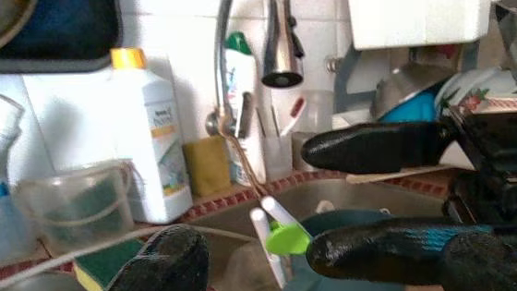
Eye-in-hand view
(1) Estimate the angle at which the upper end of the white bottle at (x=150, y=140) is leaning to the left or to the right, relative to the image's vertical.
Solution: 12 degrees left
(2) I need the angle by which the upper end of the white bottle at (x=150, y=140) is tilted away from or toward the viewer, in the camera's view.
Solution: 7 degrees toward
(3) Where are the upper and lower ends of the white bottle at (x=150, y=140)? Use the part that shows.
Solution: (x=130, y=47) and (x=168, y=222)
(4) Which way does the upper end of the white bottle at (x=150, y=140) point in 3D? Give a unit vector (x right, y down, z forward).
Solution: [-0.10, -0.98, -0.17]
